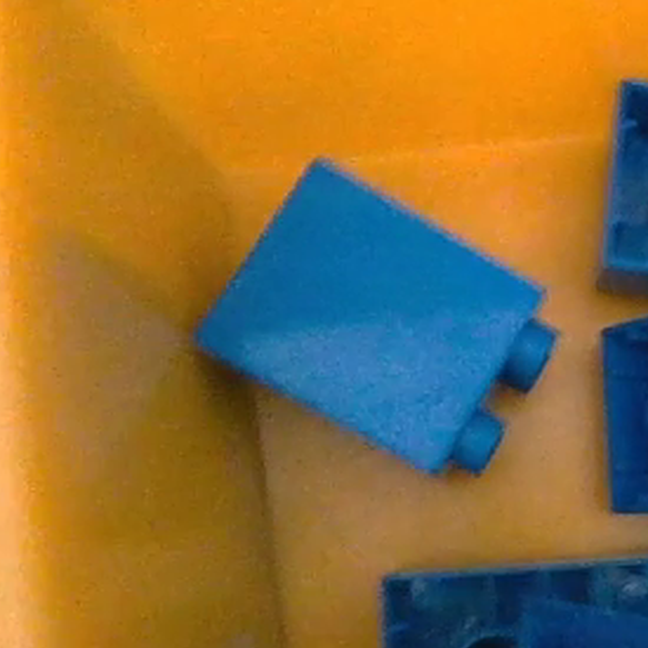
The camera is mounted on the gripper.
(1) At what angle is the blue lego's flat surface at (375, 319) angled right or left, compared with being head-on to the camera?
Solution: Left by 7 deg
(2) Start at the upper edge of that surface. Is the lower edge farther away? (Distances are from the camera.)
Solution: Nope
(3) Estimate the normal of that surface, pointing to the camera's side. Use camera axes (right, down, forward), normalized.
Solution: x=-0.17, y=-0.19, z=-0.97
